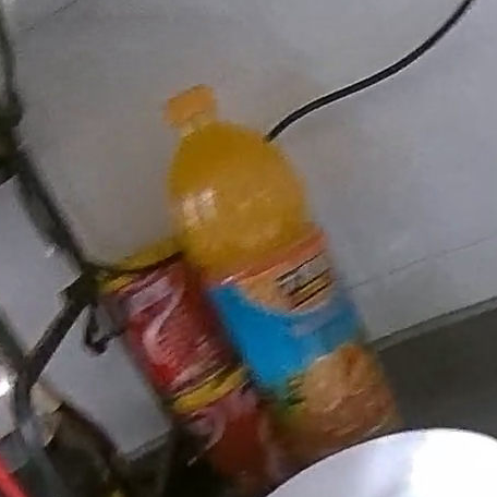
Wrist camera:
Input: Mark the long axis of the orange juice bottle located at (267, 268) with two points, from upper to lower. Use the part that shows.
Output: (183, 92) and (353, 446)
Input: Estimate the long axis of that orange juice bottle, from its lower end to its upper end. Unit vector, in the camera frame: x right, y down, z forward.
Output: [-0.44, -0.89, -0.12]
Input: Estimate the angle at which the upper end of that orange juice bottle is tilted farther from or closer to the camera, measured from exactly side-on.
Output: closer by 10 degrees
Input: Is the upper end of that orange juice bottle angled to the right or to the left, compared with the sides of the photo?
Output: left
